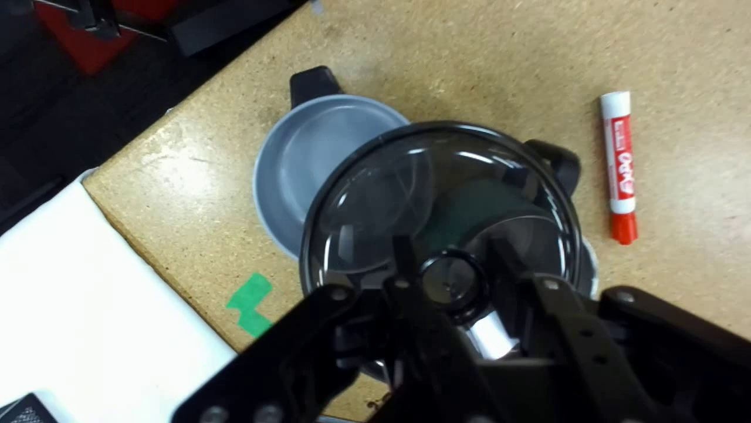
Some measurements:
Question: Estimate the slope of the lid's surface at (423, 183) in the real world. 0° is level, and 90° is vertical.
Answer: 13°

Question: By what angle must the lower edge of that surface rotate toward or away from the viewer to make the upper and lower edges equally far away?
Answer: 0°

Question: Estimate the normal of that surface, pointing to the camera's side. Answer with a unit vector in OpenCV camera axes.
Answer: x=-0.01, y=0.06, z=-1.00

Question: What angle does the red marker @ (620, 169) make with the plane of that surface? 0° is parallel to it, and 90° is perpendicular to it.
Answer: 12°

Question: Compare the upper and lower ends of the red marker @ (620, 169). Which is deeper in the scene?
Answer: the lower end

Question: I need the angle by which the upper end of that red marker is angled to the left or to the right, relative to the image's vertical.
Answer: 4° to the left

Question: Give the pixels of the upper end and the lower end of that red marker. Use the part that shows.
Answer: (614, 92) and (625, 244)

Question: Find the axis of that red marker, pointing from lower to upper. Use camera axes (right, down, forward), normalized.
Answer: x=-0.23, y=-0.94, z=-0.27

